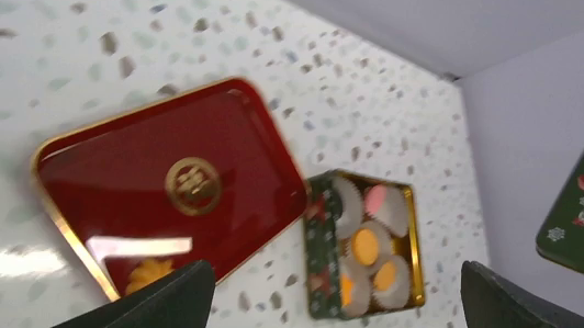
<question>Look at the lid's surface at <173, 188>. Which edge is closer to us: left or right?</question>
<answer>Left.</answer>
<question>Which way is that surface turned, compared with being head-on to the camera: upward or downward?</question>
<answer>Up.</answer>
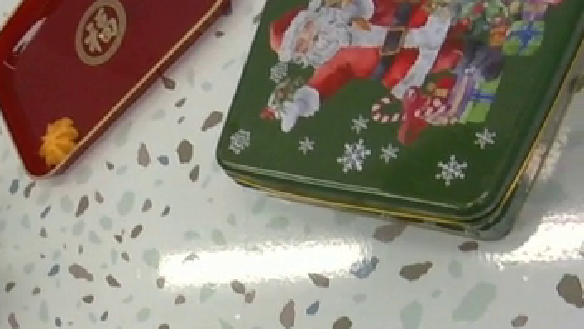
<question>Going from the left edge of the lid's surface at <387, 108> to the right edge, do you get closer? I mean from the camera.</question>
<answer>Yes.</answer>
